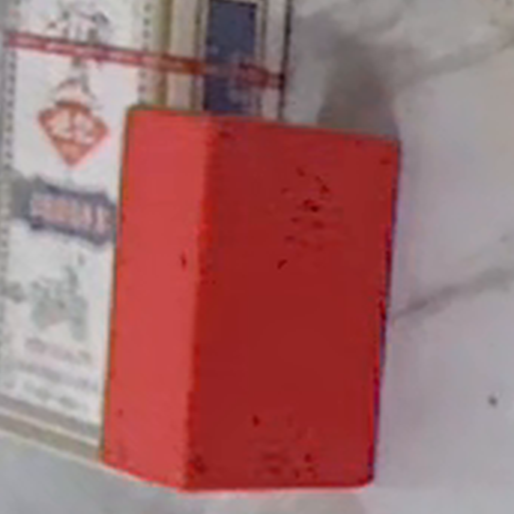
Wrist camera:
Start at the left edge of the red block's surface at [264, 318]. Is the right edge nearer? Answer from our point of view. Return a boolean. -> False
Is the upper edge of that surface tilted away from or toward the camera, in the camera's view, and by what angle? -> Toward by 4°
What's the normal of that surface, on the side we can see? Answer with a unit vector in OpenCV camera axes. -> x=0.30, y=0.05, z=-0.95
